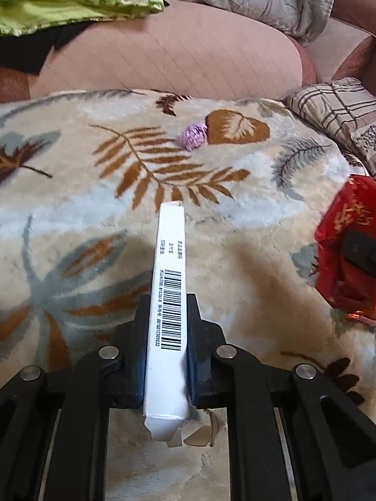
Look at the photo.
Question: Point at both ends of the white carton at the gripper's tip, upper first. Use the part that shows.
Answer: (172, 201) and (164, 440)

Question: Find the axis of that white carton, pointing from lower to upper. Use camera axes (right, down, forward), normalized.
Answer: [-0.03, -0.62, 0.78]

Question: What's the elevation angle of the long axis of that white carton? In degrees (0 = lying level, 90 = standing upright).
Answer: 13°

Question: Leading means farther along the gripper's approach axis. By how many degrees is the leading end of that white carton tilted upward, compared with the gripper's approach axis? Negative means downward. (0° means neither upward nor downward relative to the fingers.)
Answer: 20

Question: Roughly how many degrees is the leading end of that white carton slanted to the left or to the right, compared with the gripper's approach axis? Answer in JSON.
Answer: {"direction": "right", "degrees": 2}

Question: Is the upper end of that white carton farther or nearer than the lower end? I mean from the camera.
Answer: farther

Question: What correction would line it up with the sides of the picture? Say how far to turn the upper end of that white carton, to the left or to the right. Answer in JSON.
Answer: {"turn": "left", "degrees": 2}

